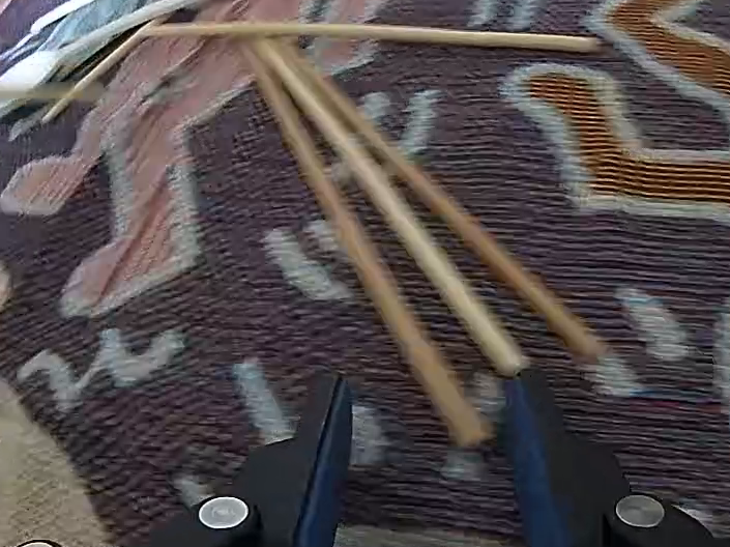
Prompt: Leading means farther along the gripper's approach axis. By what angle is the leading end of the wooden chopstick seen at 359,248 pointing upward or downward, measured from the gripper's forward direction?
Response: 30° up

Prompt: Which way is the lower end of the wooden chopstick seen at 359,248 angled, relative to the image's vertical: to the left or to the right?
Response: right

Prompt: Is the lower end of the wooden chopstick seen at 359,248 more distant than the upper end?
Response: no

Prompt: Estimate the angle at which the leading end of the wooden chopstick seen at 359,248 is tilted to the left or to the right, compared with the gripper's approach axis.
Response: 29° left

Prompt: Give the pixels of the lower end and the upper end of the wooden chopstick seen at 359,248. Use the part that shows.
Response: 475,445 and 248,49

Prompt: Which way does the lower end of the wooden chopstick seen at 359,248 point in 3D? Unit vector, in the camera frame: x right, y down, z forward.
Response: x=0.38, y=0.68, z=-0.63

